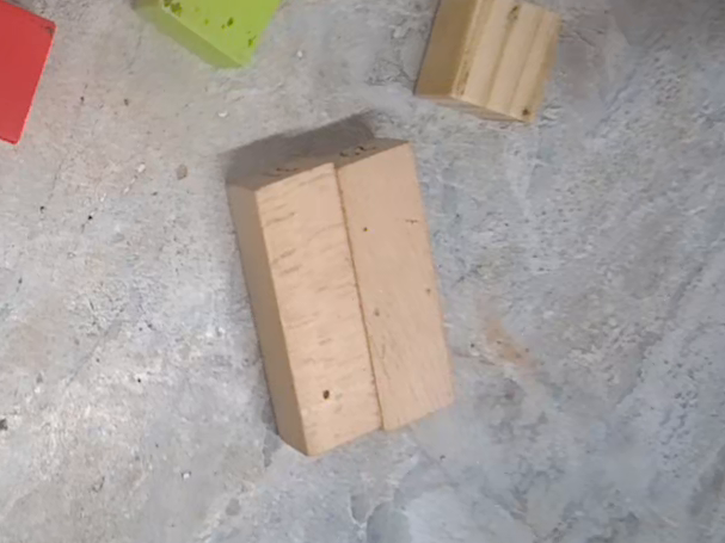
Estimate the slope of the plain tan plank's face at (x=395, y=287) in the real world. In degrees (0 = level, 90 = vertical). 0 deg.
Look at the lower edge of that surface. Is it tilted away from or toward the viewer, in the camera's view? Away.
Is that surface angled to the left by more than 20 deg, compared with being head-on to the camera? No.
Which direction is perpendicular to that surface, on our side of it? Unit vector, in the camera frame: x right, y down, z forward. (0.63, 0.20, -0.75)
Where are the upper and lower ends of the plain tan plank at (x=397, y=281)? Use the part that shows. (x=373, y=143) and (x=423, y=428)
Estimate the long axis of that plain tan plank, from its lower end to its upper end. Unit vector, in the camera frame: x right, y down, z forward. (-0.14, -0.92, -0.36)
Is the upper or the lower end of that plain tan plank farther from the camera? Lower.
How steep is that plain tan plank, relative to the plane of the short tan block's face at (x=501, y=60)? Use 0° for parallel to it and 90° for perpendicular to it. 0 deg.
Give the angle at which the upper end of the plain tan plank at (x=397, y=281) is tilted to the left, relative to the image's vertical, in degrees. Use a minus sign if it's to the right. 10
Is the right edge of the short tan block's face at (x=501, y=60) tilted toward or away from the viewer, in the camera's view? Away.
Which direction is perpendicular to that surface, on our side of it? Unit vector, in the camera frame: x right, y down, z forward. (0.61, 0.21, -0.76)
